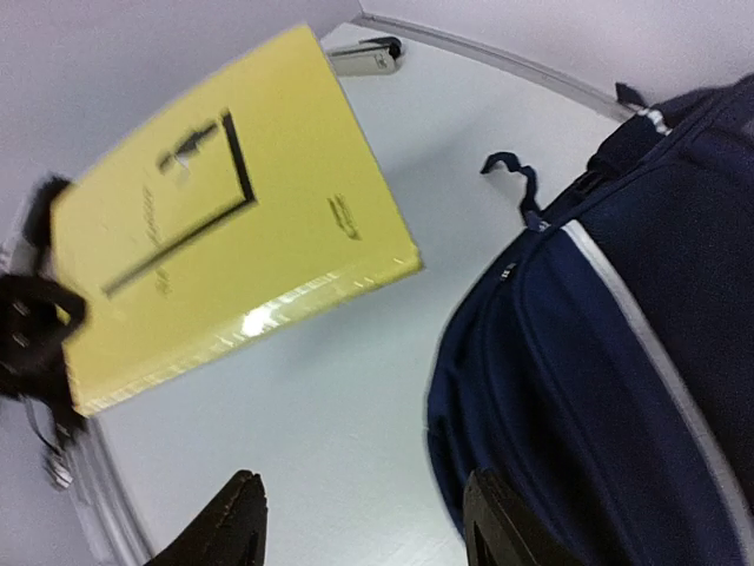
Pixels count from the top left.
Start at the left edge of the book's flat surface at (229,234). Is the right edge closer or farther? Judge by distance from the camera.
closer
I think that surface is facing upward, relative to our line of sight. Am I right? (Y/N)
Y
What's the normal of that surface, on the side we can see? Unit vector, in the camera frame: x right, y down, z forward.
x=-0.23, y=-0.17, z=-0.96
